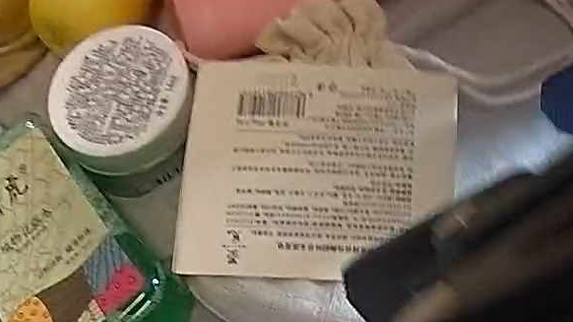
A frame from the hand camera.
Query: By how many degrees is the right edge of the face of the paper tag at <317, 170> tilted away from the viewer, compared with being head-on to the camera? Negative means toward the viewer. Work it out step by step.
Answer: Normal (right, down, forward): x=-0.05, y=-0.33, z=-0.94
Result: -1
